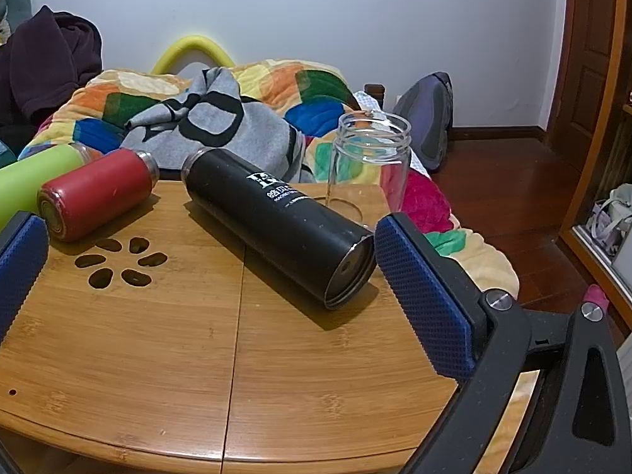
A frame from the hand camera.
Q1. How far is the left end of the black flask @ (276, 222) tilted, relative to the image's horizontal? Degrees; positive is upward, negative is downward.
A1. 35

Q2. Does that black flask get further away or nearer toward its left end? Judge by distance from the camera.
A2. further away

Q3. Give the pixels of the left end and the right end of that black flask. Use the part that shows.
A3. (187, 158) and (366, 282)

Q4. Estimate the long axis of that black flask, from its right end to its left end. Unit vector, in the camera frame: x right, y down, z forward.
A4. (-0.72, -0.48, 0.50)

